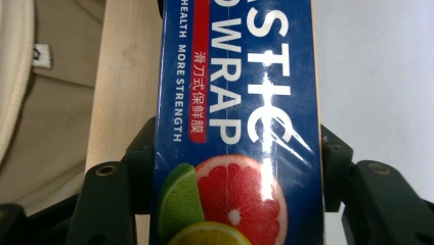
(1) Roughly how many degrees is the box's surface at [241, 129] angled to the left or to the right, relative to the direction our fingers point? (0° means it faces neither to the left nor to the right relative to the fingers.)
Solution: to the right by 1°
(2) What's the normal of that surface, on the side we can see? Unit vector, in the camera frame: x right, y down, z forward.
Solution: x=0.03, y=-0.12, z=-0.99
